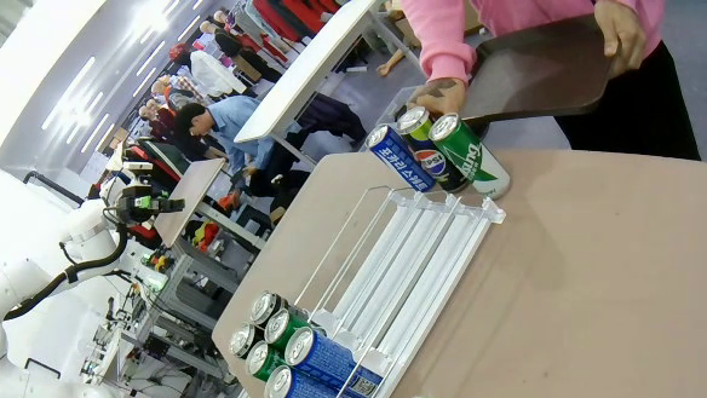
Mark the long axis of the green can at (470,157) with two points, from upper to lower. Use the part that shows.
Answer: (436,121) and (503,193)
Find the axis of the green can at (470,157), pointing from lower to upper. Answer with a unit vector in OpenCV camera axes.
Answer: (-0.73, -0.60, -0.33)
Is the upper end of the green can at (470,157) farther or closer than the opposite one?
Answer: closer
